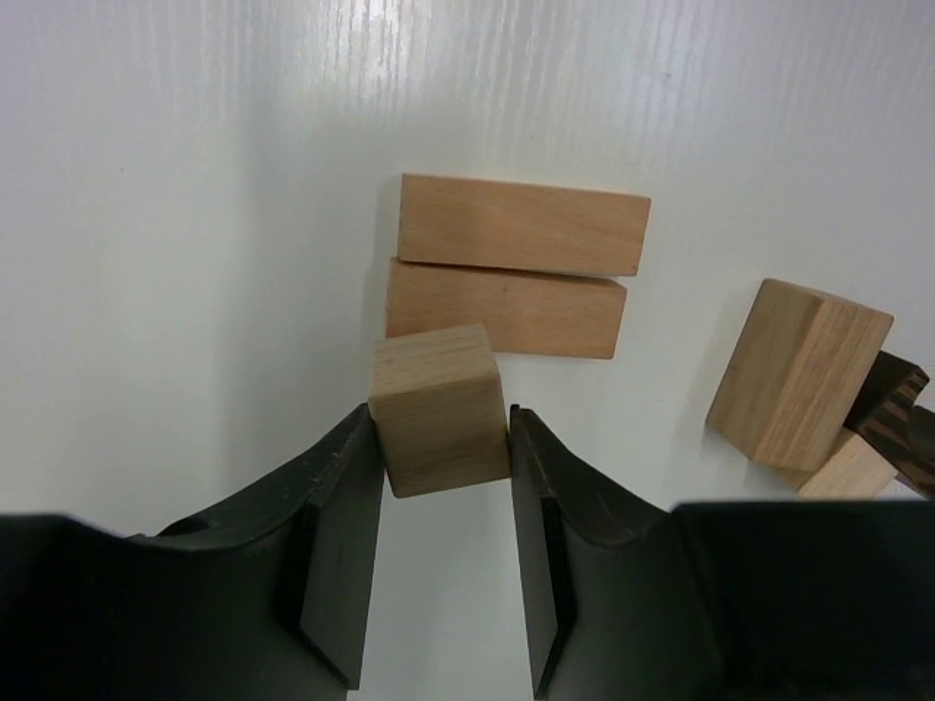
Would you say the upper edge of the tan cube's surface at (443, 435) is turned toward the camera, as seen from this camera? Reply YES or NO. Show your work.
Normal (right, down, forward): [0.10, 0.38, -0.92]
Result: YES
